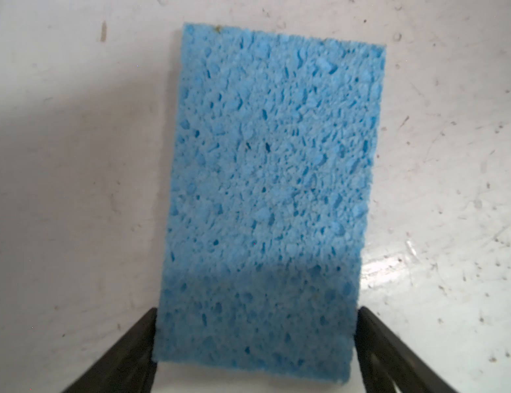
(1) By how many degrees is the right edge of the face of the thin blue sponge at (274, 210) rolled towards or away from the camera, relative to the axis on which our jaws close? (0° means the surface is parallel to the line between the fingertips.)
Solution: 1 deg towards
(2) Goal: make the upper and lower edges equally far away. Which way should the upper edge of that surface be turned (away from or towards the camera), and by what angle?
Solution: Turn it 6 deg away from the camera
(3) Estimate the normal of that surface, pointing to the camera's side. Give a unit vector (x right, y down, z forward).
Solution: x=-0.02, y=0.04, z=-1.00
